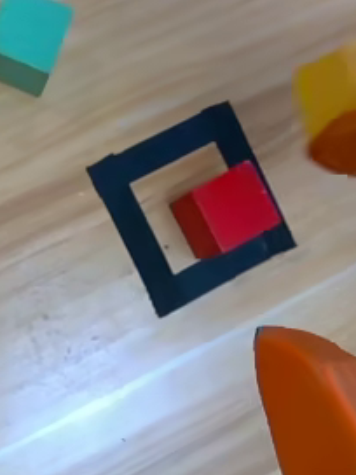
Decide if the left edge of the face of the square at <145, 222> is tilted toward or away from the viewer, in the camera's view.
Toward the viewer

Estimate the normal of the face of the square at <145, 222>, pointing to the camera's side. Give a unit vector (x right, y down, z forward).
x=0.33, y=-0.13, z=-0.94

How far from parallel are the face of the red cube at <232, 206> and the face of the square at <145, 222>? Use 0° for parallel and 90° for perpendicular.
3°

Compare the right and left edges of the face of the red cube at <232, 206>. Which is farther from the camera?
The right edge

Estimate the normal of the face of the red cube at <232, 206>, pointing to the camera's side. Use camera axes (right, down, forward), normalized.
x=0.33, y=-0.07, z=-0.94

